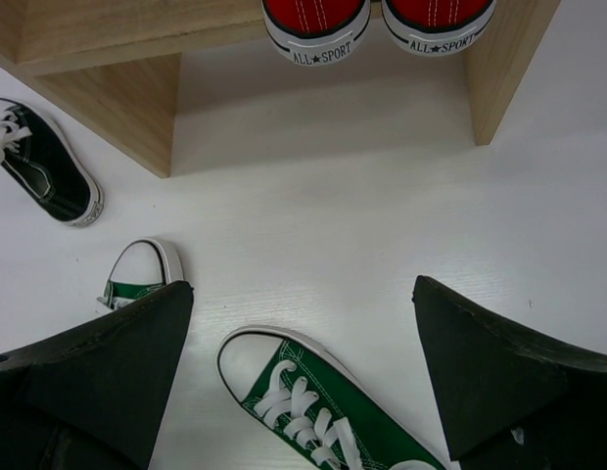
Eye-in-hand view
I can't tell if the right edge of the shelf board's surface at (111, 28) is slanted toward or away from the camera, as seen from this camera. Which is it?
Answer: toward
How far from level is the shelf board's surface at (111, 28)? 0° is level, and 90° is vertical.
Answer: 1°
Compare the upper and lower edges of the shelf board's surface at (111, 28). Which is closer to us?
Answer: lower
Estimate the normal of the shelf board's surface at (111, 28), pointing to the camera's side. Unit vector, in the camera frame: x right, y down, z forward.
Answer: x=-0.21, y=-0.23, z=-0.95
